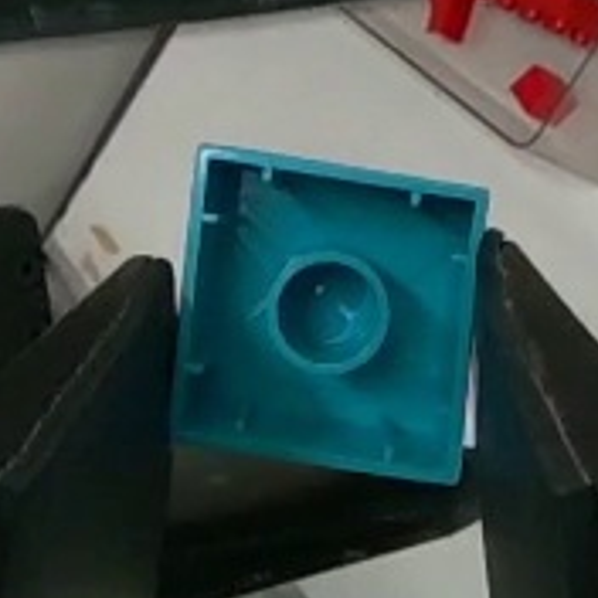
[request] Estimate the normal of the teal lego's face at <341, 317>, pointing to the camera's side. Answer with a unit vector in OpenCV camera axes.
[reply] [-0.07, -0.03, -1.00]
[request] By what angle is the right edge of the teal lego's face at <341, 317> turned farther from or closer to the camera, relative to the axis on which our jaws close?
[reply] 0 deg
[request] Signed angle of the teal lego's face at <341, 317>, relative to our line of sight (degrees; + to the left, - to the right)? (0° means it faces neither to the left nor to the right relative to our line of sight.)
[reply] 2
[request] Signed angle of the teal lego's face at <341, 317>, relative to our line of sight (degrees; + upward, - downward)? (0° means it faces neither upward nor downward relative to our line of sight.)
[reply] 1
